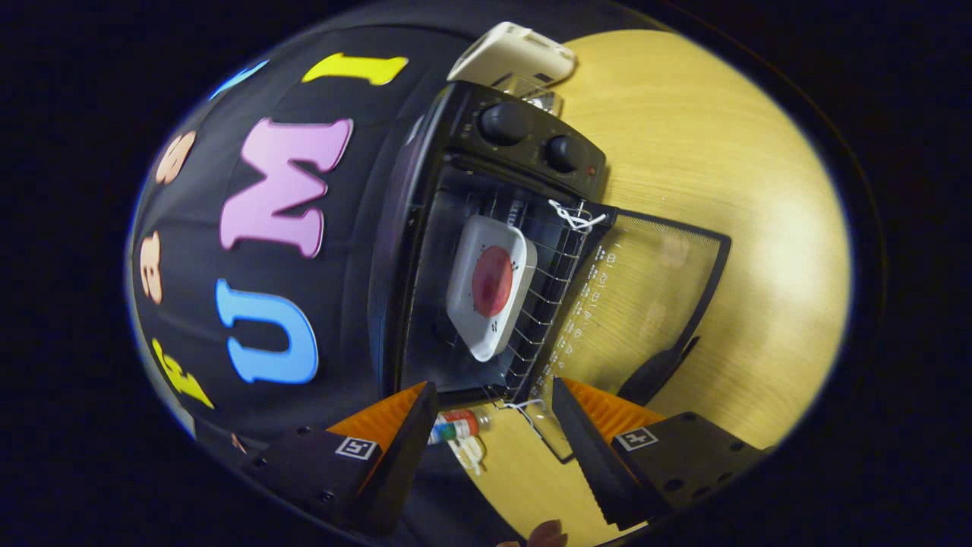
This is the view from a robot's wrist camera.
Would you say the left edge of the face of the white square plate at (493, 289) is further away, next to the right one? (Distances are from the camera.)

Yes

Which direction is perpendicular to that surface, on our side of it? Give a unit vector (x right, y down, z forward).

(-0.85, -0.08, -0.52)

